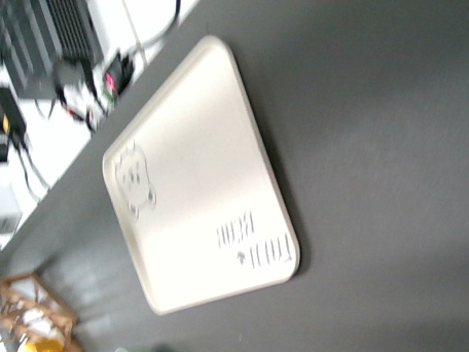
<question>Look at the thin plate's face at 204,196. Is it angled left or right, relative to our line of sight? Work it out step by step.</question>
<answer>Normal (right, down, forward): [-0.78, 0.12, -0.62]
Result: Left</answer>
